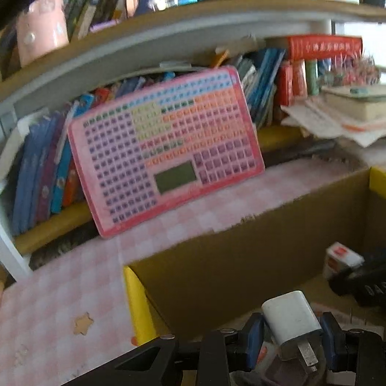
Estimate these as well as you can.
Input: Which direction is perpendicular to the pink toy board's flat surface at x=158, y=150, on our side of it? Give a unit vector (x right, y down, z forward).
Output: (0.12, 0.03, -0.99)
